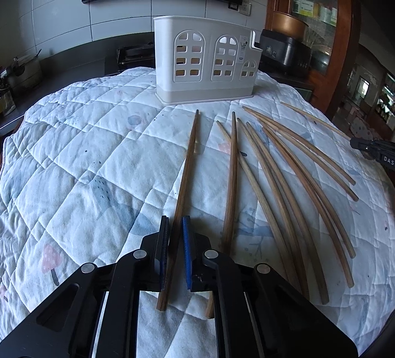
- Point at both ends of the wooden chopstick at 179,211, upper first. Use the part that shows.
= 196,109 and 161,310
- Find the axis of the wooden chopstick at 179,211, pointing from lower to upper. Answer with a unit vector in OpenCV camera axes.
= (0.09, -0.78, 0.62)
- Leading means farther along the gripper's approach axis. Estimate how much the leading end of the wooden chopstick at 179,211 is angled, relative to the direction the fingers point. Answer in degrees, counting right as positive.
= 12
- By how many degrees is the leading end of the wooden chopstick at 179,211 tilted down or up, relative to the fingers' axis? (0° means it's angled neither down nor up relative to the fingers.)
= 37° up
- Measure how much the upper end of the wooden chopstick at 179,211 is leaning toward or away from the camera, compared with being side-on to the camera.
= 41° away
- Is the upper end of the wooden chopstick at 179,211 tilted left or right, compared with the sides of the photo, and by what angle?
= 10° right
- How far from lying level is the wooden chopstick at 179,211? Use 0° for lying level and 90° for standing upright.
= 0°
